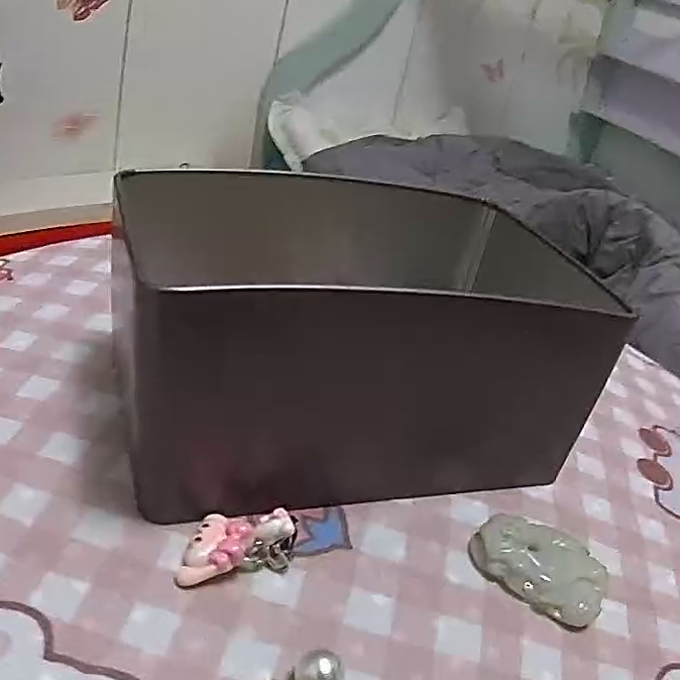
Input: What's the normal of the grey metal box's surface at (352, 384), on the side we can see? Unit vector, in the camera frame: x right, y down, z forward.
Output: [0.34, 0.52, -0.78]
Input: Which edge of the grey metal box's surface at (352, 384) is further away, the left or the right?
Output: right
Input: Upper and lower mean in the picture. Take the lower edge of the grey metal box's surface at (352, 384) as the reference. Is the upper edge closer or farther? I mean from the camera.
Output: closer
